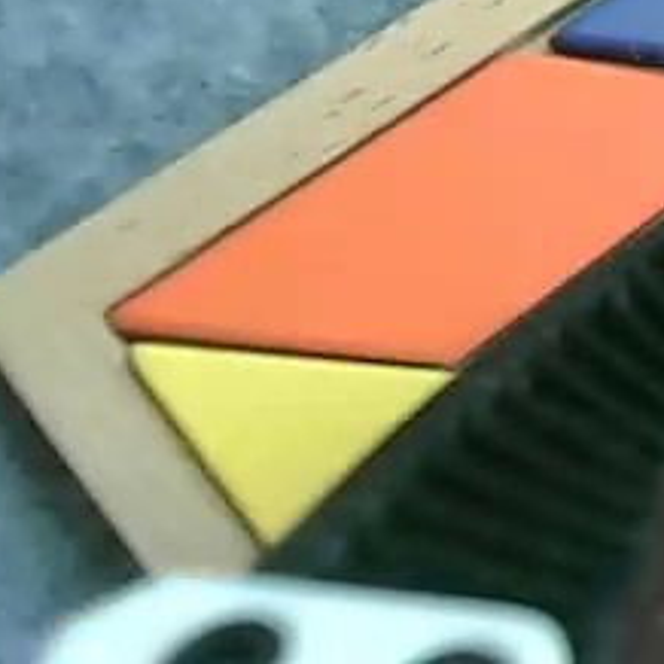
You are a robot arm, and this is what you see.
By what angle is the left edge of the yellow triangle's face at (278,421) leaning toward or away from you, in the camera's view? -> 7 degrees away from me
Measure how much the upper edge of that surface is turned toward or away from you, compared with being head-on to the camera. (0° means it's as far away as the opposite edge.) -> 1 degree away from me
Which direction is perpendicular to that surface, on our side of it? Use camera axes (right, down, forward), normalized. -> [-0.09, -0.06, -0.99]
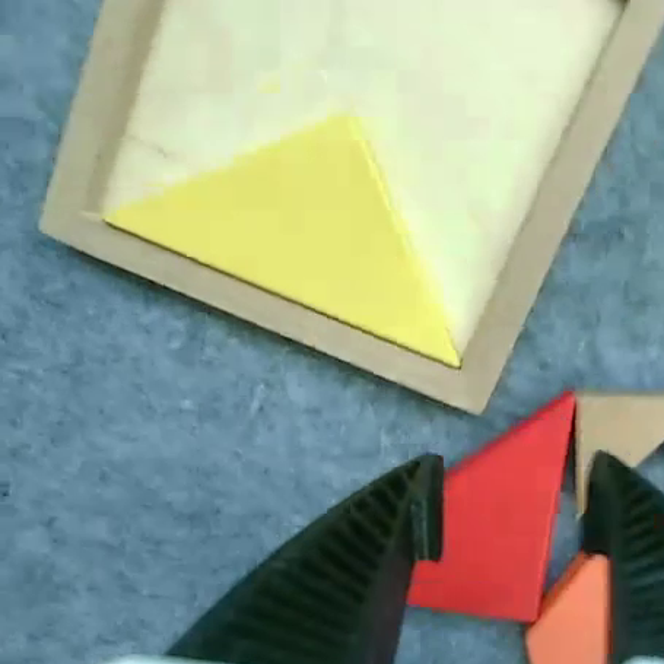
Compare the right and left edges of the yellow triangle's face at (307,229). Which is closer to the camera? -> the right edge
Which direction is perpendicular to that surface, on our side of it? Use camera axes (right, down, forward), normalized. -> [-0.25, 0.17, -0.95]
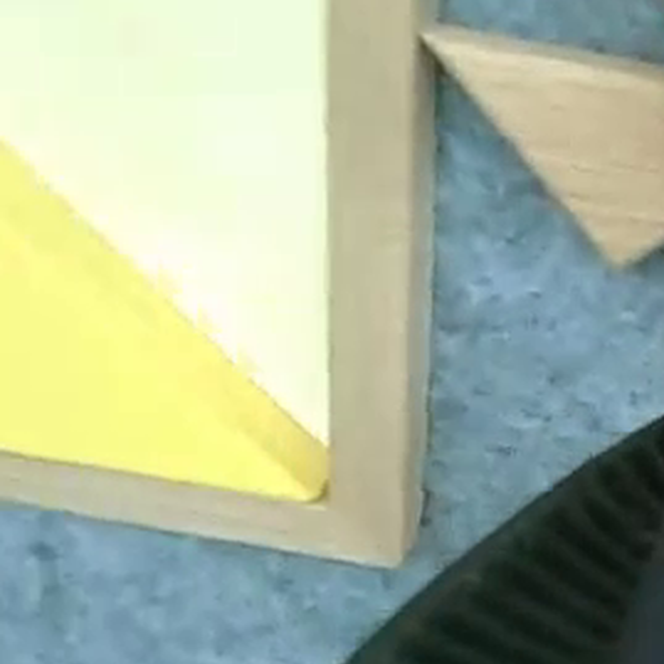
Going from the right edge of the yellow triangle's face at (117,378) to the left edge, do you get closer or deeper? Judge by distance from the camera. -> deeper
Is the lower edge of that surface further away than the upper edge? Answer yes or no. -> yes
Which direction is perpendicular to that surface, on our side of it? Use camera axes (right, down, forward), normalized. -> [-0.38, 0.52, -0.77]
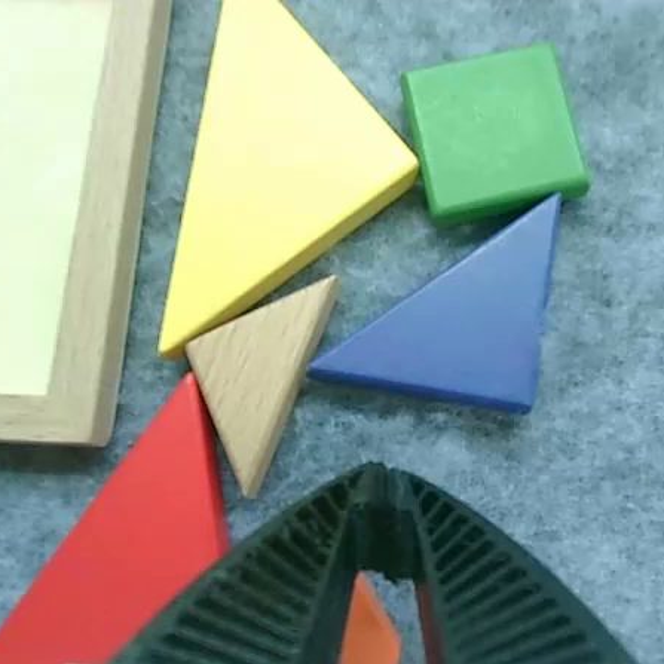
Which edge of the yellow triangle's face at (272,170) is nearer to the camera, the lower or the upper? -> the lower edge
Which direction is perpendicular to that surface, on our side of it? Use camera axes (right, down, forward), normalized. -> [-0.13, -0.24, -0.96]
